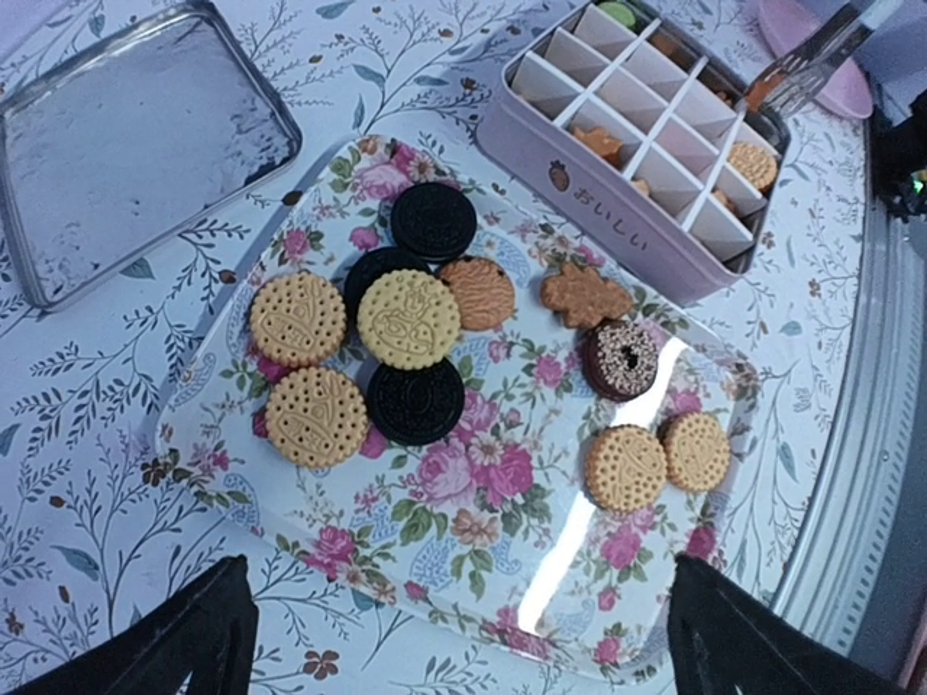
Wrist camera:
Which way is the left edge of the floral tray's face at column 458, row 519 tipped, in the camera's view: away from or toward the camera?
toward
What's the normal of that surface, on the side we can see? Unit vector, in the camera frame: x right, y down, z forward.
[0.22, -0.22, -0.95]
